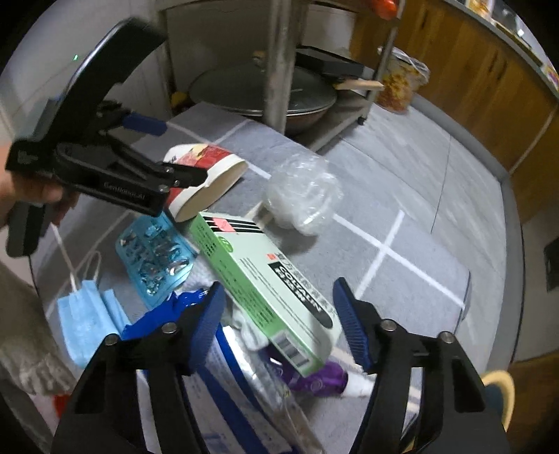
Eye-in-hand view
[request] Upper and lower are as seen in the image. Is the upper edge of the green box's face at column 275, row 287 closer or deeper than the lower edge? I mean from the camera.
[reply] Deeper
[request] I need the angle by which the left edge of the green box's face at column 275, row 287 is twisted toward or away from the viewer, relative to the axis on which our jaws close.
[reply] 39 degrees toward
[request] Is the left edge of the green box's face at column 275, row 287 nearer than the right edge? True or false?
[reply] True
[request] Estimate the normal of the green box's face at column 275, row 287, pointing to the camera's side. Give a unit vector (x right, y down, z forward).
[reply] x=0.63, y=-0.72, z=-0.30
